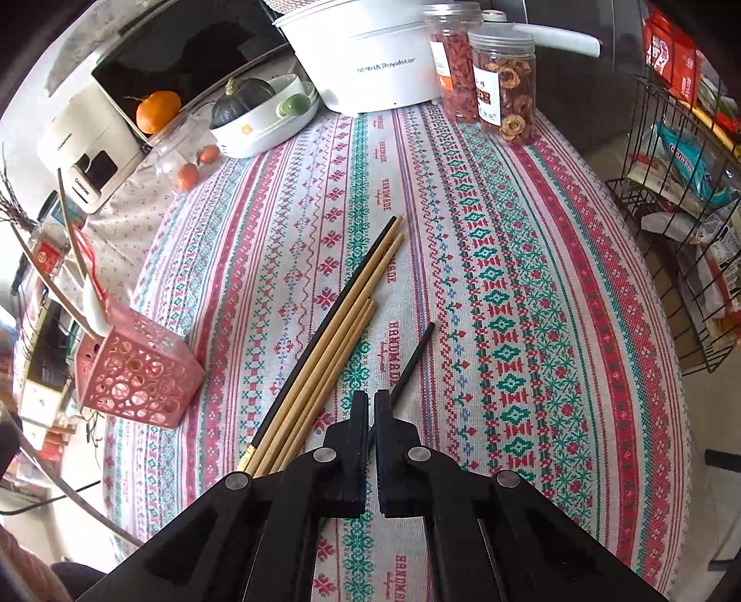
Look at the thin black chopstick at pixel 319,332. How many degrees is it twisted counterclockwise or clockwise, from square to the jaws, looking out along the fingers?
clockwise by 33°
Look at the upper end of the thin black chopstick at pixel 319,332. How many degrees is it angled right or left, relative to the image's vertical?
right by 32°
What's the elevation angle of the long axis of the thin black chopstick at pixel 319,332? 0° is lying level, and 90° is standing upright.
3°
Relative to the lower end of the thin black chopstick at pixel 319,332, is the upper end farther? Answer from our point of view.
yes
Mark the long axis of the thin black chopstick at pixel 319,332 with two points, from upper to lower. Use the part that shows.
395,216 and 250,451
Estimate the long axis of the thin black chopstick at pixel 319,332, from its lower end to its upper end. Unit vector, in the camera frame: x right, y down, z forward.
[0.49, -0.81, 0.33]
